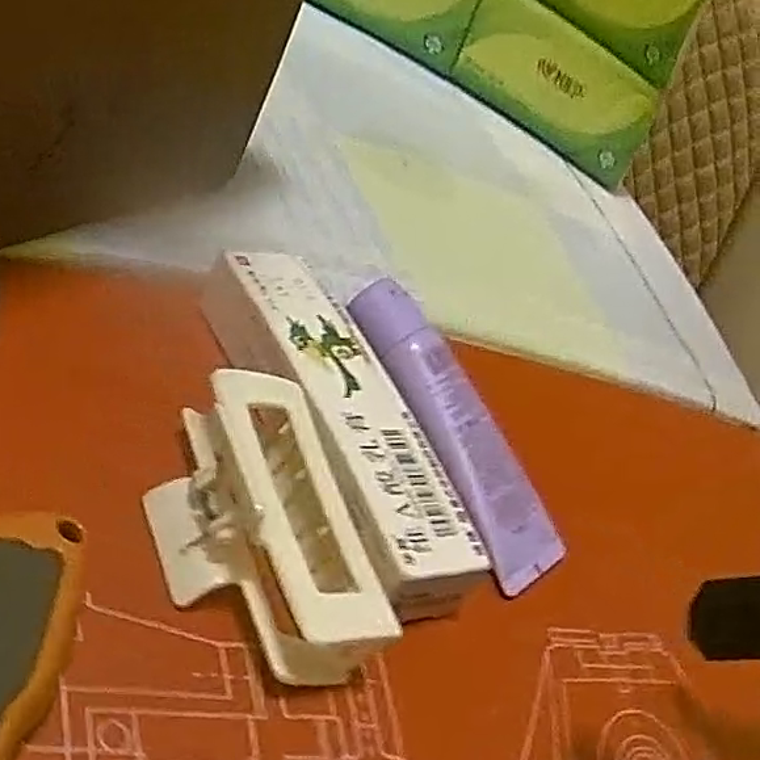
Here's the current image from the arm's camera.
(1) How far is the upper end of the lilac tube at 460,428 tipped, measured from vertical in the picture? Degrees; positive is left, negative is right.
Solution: 30
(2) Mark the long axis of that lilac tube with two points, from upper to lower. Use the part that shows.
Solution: 368,282 and 538,582
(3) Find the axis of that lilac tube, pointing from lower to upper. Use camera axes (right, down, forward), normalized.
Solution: [-0.55, -0.82, 0.15]
